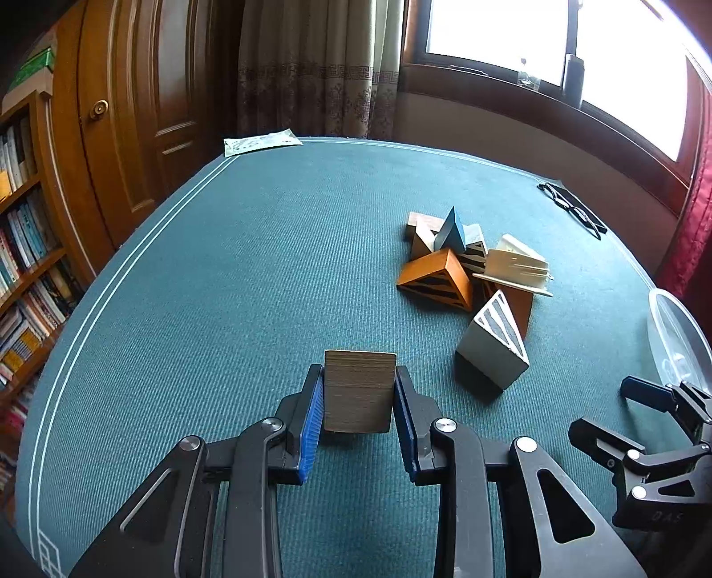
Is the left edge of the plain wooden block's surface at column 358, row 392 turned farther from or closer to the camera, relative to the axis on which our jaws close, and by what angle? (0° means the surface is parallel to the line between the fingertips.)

farther by 3 degrees

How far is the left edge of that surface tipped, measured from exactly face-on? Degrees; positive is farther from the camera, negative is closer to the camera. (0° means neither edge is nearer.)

2

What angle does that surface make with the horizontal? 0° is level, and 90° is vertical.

48 degrees

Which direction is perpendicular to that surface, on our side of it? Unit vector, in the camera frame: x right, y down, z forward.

[-0.05, 0.02, -1.00]

